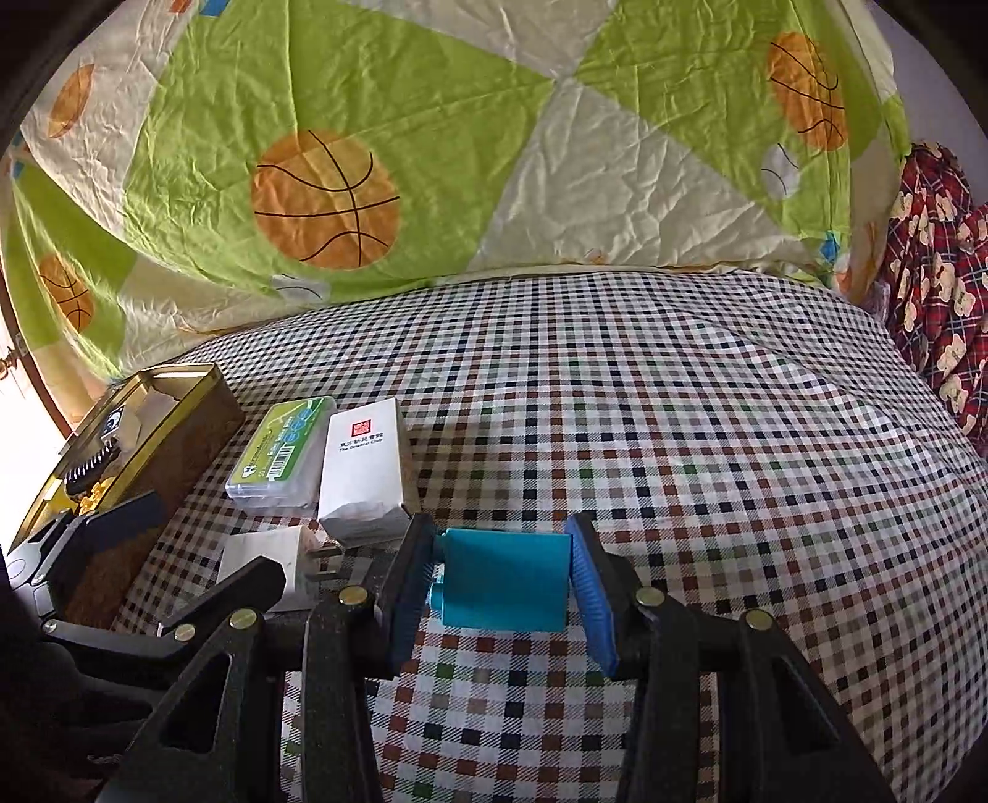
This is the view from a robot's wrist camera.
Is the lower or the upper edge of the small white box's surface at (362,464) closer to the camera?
lower
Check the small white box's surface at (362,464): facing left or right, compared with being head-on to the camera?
left
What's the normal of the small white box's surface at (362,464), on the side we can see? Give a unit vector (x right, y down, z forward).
[-0.12, -0.78, -0.61]
